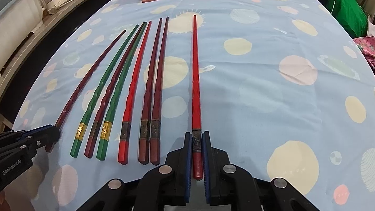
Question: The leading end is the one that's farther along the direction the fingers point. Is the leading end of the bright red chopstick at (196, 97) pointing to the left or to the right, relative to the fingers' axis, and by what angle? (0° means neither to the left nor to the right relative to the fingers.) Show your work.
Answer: Ends: upper (194, 15); lower (198, 180)
Axis, lower to upper (right, down, forward): x=0.01, y=-0.81, z=0.58
Fingers: x=0.06, y=-0.30, z=0.95
Result: 2° left

